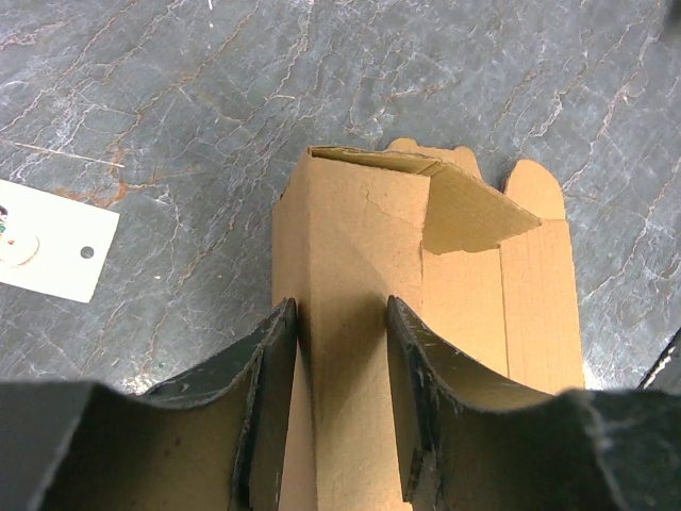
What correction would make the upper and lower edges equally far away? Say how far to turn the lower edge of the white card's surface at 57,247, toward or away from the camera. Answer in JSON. {"turn": "away", "degrees": 7}
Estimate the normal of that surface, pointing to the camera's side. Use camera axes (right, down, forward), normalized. x=0.33, y=-0.11, z=-0.94
